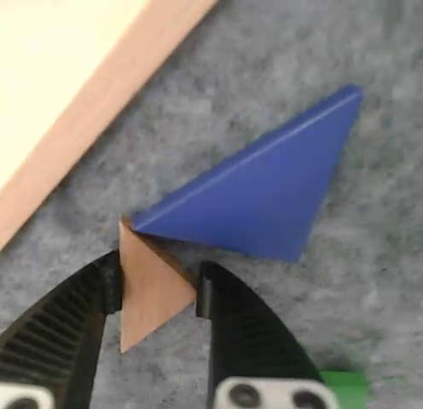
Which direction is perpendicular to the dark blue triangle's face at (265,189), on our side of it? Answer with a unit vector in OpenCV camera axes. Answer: [0.14, 0.46, -0.88]
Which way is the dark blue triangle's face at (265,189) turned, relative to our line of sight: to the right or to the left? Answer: To the right.
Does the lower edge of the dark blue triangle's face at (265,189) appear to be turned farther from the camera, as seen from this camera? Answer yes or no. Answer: Yes.
